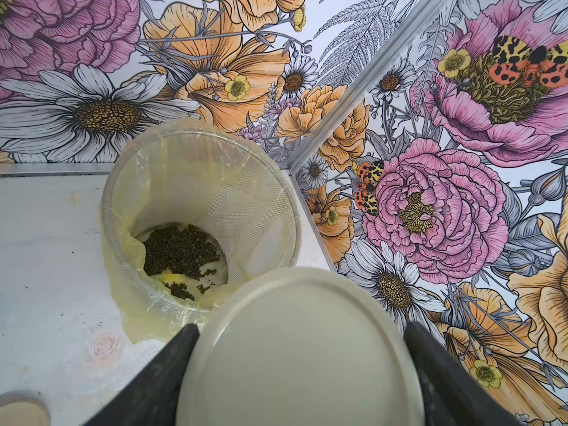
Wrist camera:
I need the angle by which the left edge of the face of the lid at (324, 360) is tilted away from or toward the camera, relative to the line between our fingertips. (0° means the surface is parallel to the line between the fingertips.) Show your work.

Normal (right, down, forward): (0.02, -0.41, -0.91)
Line between the fingertips: (1.00, 0.00, -0.08)
Result: 6 degrees toward

